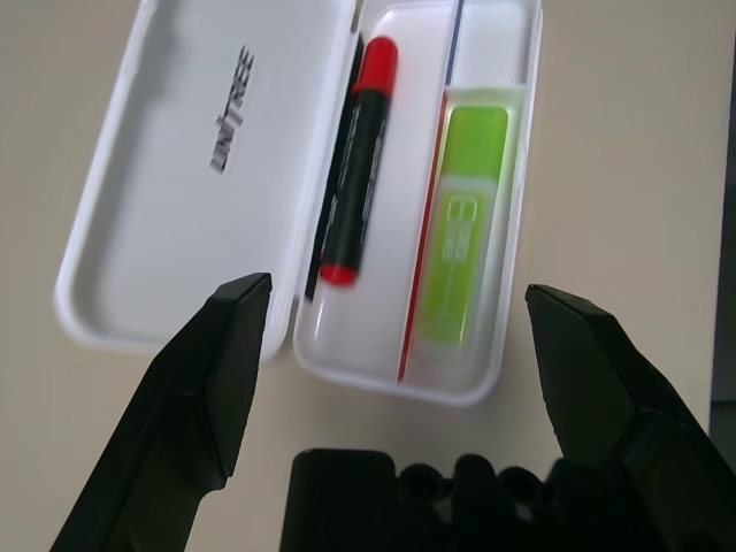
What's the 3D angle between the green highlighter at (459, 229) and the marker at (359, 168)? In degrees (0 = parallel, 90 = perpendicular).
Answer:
4°.
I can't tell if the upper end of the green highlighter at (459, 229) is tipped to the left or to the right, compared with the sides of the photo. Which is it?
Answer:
To the right.
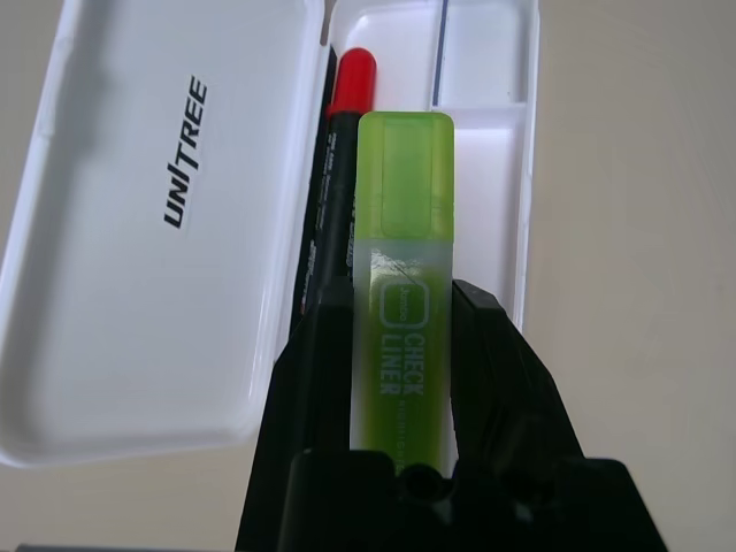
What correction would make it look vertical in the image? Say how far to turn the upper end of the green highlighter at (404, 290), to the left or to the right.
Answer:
Turn it 1° to the right.
